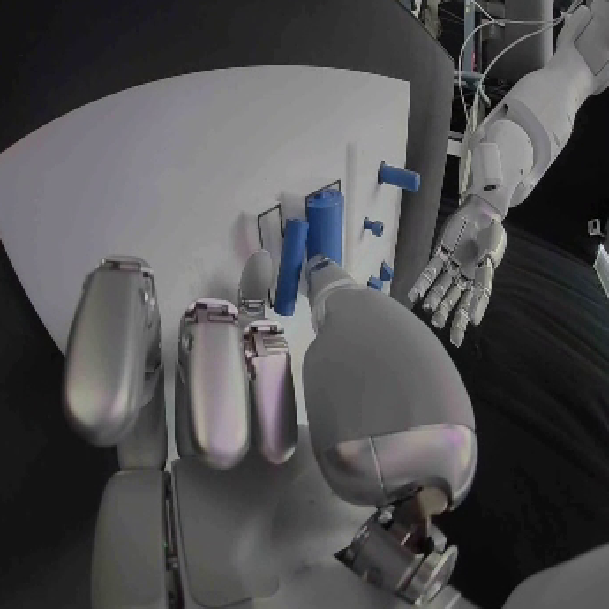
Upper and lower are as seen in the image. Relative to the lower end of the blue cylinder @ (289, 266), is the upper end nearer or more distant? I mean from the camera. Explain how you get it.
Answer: Ends: upper (297, 218); lower (282, 314)
Axis, lower to upper (right, down, forward): (0.21, -0.91, -0.37)
Result: Nearer
